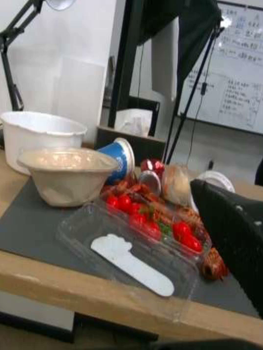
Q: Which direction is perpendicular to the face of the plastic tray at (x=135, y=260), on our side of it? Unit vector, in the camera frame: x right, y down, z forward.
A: x=0.19, y=-0.92, z=-0.34
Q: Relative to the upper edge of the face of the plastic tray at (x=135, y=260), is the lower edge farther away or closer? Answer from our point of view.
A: closer
